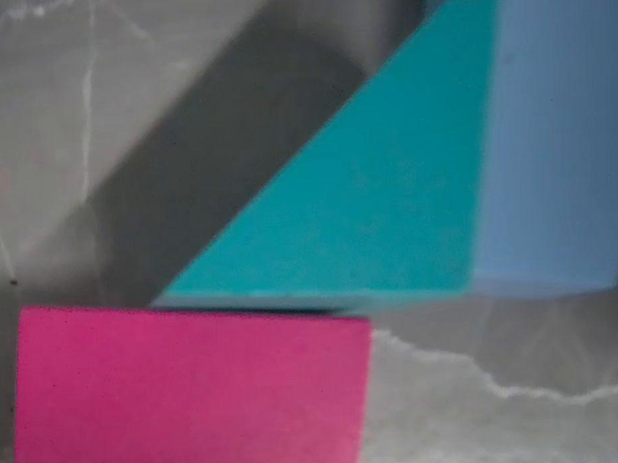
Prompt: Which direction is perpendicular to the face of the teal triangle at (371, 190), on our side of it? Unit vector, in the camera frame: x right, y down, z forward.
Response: x=0.36, y=-0.25, z=-0.90

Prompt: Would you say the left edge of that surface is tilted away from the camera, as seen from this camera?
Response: no

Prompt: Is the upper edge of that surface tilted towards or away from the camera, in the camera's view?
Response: away

